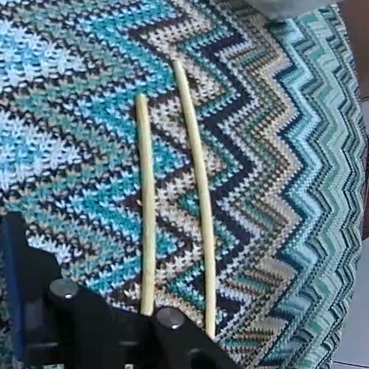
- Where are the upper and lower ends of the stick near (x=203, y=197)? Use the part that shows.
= (x=175, y=57) and (x=209, y=338)
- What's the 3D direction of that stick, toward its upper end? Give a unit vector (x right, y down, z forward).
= [-0.17, -0.98, -0.12]
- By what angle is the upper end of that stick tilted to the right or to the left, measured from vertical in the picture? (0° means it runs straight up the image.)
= 7° left
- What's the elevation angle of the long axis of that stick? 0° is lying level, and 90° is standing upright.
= 1°
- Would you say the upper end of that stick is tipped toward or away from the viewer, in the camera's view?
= toward
